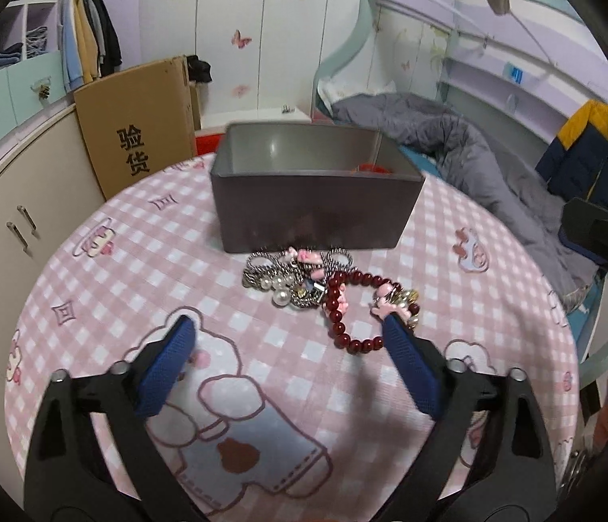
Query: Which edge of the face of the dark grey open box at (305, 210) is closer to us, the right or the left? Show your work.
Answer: Normal (right, down, forward): x=0.12, y=0.77, z=-0.63
Result: left
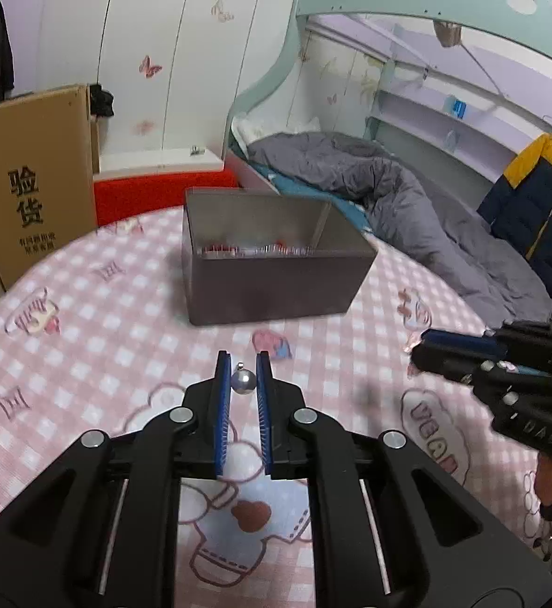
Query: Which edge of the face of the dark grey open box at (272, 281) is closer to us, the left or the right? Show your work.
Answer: Normal (right, down, forward): x=0.30, y=0.72, z=-0.62
Result: left
